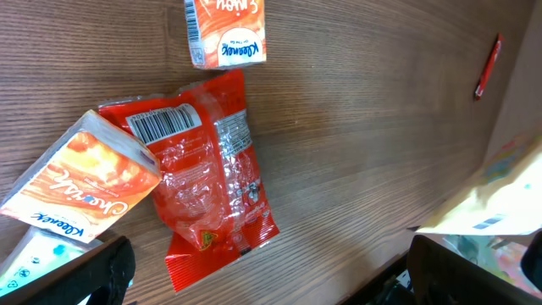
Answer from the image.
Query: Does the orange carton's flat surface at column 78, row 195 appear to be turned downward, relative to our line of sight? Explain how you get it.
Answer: Normal (right, down, forward): [0.30, 0.48, -0.83]
Result: Yes
